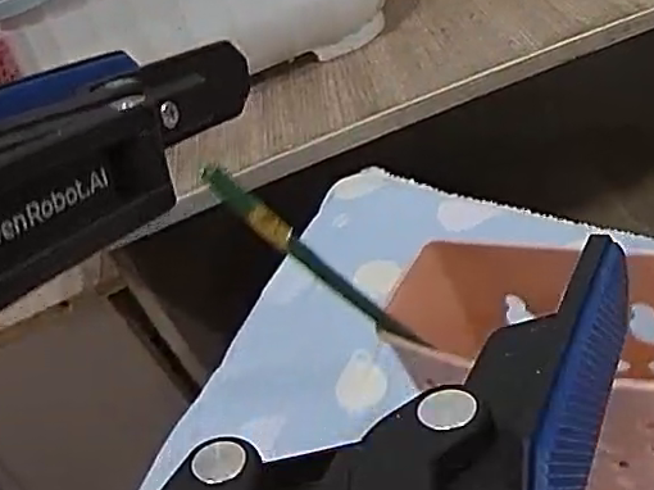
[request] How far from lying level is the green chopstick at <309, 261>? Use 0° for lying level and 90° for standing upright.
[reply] 73°
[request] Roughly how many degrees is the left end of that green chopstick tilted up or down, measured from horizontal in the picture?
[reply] 40° up
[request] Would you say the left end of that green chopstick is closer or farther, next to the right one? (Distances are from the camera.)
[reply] Closer
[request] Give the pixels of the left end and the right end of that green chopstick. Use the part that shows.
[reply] <203, 166> and <421, 348>
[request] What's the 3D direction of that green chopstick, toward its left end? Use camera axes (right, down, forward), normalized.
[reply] x=-0.64, y=-0.52, z=-0.57
